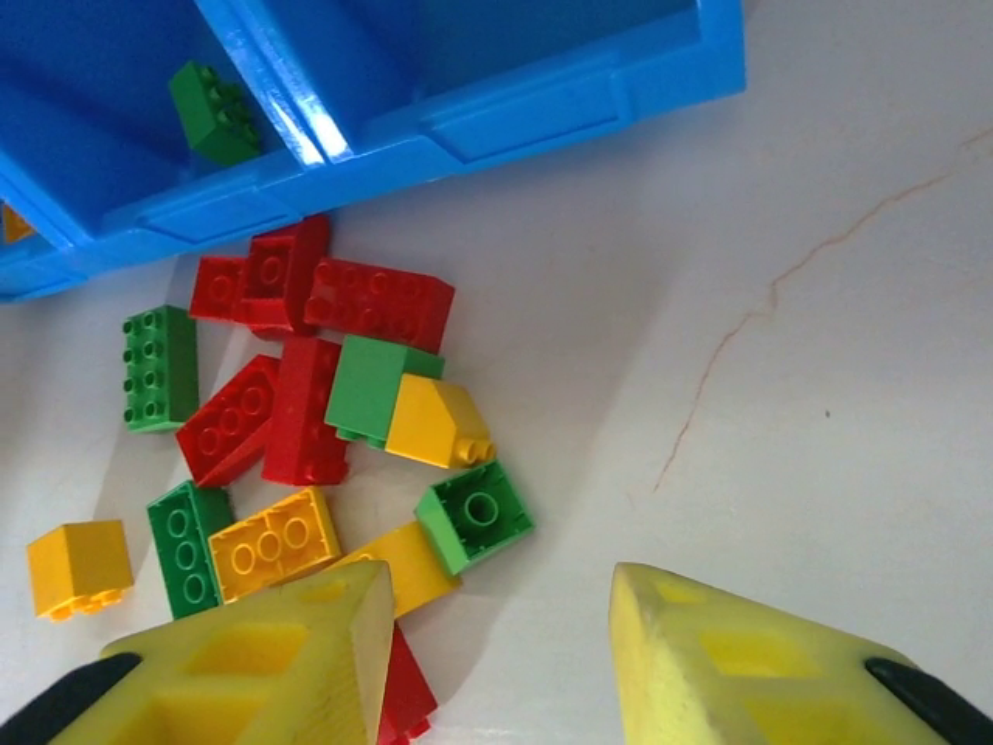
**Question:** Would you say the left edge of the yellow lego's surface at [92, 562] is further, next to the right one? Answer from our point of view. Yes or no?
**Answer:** No.

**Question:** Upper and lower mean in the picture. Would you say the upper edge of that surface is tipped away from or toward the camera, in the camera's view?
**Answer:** Away from the camera.

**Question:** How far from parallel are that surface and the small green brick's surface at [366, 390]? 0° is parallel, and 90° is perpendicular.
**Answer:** 90 degrees.

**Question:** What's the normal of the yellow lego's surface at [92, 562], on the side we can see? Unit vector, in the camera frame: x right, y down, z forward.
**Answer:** x=0.84, y=-0.46, z=-0.30

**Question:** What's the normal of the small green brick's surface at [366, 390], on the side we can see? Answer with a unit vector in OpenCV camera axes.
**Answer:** x=-0.39, y=-0.15, z=-0.91

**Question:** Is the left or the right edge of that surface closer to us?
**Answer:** The right edge.

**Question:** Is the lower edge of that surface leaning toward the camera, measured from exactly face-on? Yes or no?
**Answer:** Yes.

